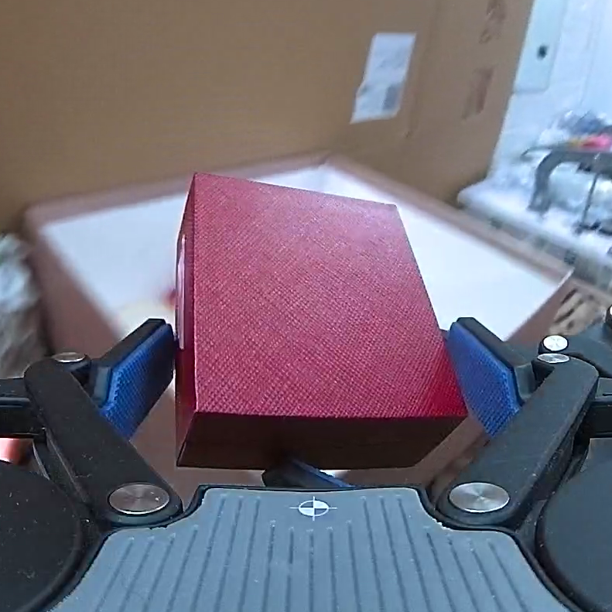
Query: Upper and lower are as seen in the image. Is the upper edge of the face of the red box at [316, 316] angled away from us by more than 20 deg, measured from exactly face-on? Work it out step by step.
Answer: Normal (right, down, forward): x=0.26, y=-0.57, z=-0.78
Result: Yep
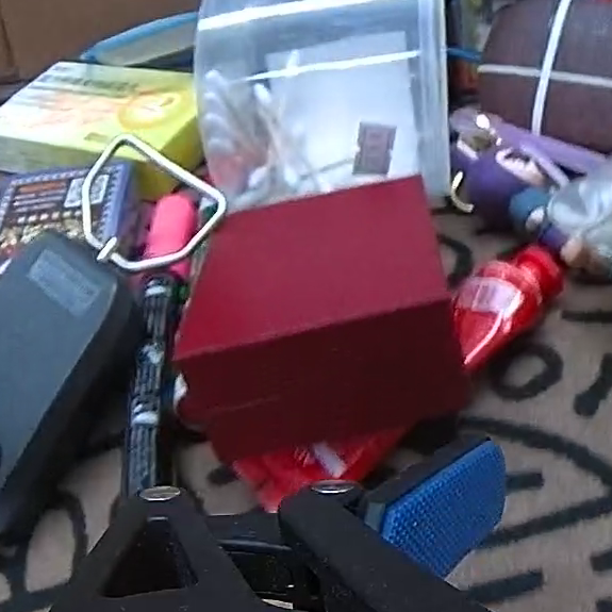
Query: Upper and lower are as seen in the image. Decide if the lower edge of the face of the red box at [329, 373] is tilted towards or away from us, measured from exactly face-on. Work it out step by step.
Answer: Normal (right, down, forward): x=0.00, y=0.52, z=-0.86
Result: Away
